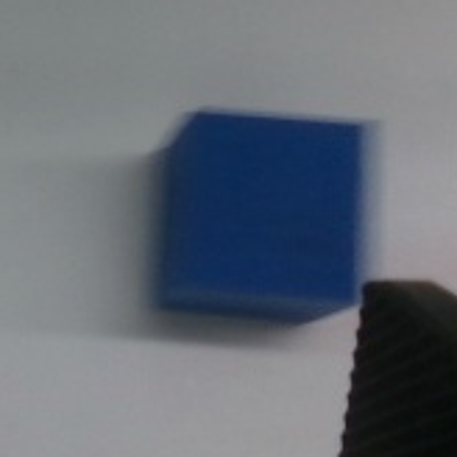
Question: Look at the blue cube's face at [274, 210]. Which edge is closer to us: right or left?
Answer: Left.

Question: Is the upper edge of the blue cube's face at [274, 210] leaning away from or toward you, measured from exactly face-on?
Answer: Away.

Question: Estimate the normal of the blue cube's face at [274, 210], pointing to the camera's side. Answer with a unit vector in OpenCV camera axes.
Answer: x=0.23, y=-0.14, z=-0.96

